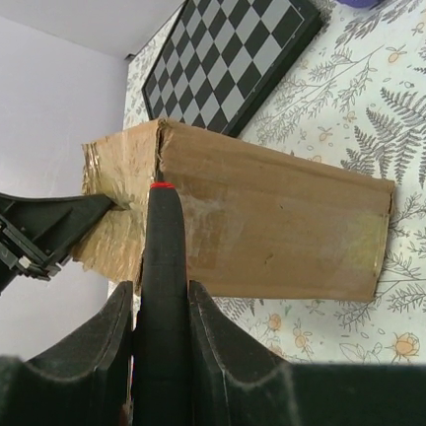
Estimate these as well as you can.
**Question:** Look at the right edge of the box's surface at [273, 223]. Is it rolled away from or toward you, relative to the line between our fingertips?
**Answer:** Away.

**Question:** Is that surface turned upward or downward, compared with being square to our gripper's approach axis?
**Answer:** Up.

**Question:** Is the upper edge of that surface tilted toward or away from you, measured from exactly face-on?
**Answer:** Toward.

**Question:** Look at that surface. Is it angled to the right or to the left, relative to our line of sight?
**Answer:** Right.

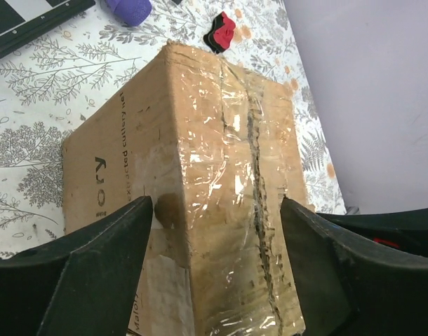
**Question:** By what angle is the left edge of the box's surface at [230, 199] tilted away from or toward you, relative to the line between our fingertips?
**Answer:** Toward by 38 deg.

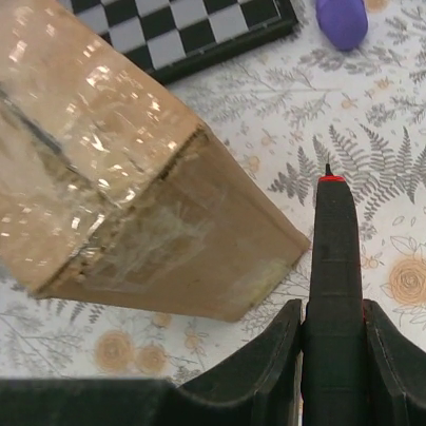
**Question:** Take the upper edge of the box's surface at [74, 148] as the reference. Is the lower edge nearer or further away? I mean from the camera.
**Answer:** Nearer.

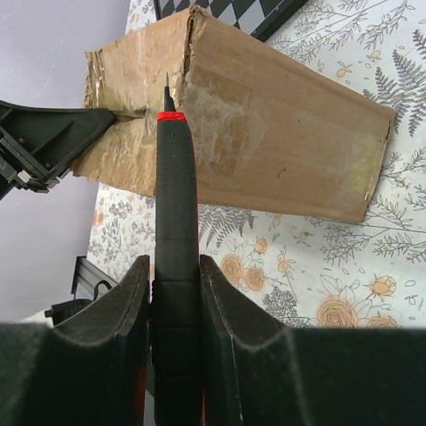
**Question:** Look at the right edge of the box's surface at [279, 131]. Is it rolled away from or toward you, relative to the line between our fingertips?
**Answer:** Away.

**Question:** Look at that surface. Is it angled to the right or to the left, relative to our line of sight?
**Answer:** Right.

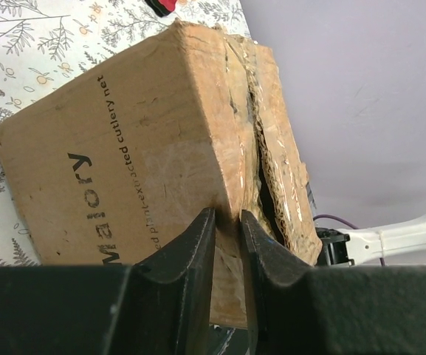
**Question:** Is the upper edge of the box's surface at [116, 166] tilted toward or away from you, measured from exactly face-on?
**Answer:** Toward.

